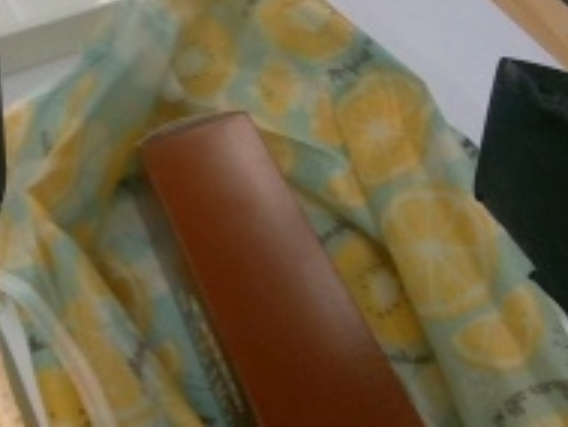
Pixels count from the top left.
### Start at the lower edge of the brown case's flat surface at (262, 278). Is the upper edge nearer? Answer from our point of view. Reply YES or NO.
NO

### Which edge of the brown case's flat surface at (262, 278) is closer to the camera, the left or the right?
The left edge

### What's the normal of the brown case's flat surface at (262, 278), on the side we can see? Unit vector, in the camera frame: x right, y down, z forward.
x=0.24, y=-0.44, z=-0.86

